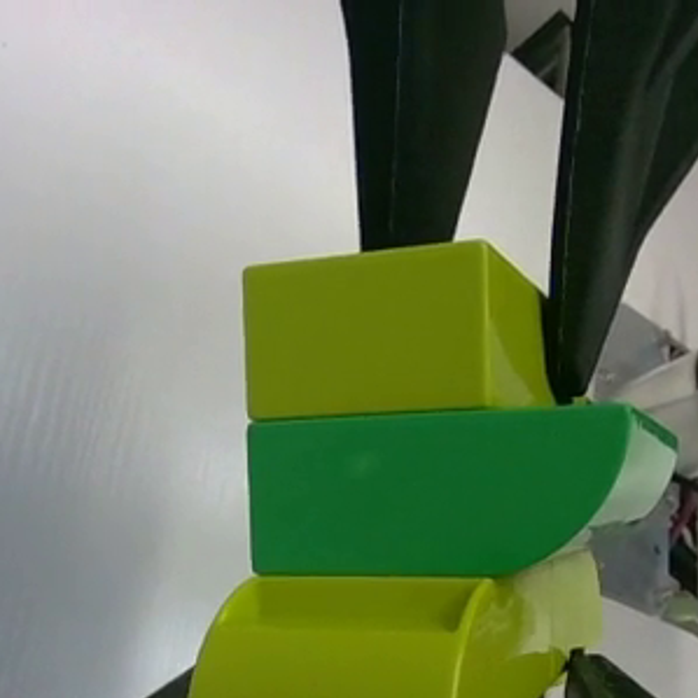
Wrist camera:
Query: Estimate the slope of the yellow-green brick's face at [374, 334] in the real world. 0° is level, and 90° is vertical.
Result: 58 degrees
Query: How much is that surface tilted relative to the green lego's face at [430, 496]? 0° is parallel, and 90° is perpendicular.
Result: 1 degree
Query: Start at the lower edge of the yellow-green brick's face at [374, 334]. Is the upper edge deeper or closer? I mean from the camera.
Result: deeper
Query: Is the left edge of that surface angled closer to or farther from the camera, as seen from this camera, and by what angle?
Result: 20 degrees farther from the camera
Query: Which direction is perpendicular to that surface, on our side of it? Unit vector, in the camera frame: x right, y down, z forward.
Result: x=-0.36, y=-0.14, z=-0.92
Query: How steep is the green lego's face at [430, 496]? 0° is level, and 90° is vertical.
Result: 59 degrees
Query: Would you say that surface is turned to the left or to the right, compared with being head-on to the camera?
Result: to the left
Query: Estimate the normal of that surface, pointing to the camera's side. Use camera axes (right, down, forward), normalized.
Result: x=-0.37, y=-0.12, z=-0.92
